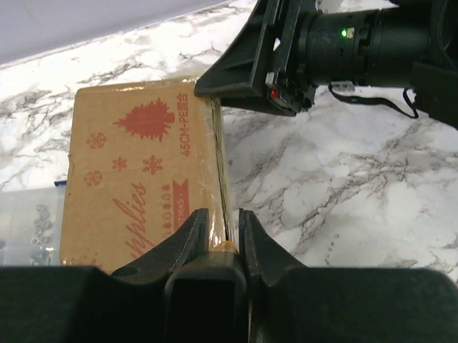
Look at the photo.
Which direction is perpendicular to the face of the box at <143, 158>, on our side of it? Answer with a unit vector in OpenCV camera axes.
[-0.04, -0.36, -0.93]
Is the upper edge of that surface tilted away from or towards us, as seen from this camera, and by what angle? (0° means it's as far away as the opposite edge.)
Away from us by 25°.
